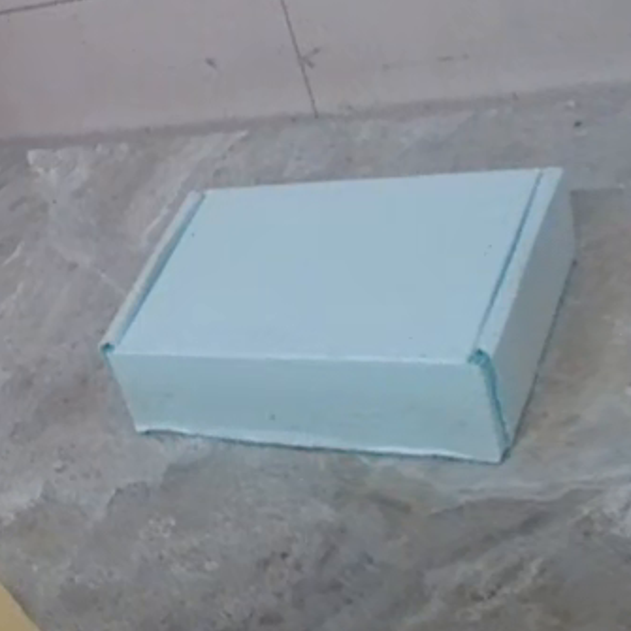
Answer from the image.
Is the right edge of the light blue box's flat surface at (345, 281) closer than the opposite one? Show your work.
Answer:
Normal (right, down, forward): (-0.28, -0.75, -0.60)
Result: yes
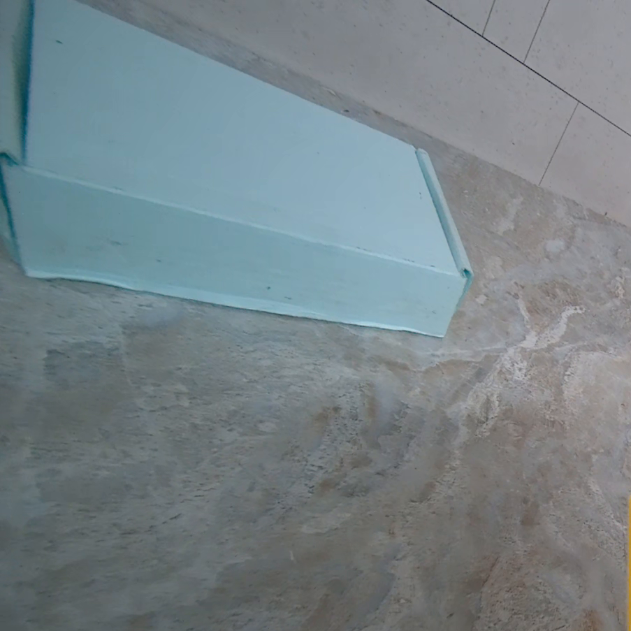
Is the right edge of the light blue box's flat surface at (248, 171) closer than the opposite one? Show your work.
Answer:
Normal (right, down, forward): (0.22, -0.68, -0.70)
Result: no
